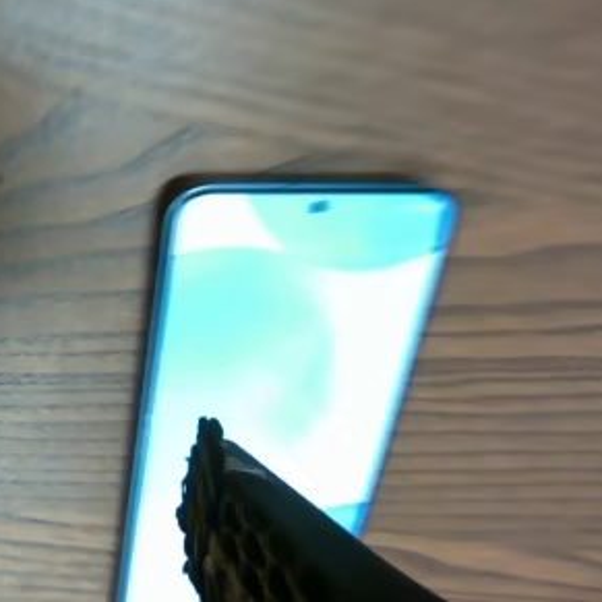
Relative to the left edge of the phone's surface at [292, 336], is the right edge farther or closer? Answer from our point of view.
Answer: Farther.
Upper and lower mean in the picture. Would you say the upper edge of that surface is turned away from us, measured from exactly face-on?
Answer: No.
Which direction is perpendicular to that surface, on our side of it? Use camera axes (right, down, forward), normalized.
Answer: x=0.44, y=0.46, z=-0.77
